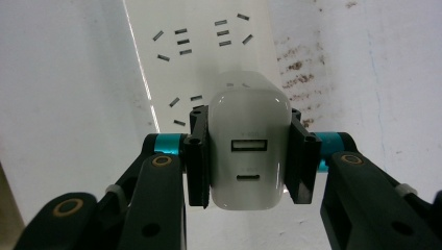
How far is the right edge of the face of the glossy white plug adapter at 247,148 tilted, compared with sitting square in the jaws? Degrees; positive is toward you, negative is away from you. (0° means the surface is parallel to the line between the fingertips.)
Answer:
0
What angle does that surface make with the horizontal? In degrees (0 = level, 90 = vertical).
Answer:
8 degrees
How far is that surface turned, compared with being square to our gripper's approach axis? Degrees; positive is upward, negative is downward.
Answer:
2
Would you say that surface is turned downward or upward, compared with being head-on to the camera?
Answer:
Downward
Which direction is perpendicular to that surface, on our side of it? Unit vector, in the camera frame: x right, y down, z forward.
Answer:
(0.00, 0.28, -0.96)
